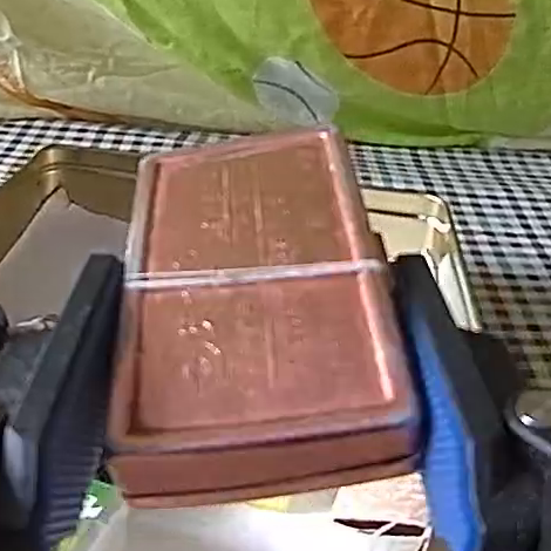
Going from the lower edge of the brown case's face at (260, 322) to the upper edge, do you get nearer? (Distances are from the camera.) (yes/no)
no
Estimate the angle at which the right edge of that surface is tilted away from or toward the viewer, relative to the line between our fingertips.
7° toward
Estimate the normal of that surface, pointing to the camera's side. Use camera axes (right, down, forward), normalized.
x=-0.09, y=-0.70, z=-0.71
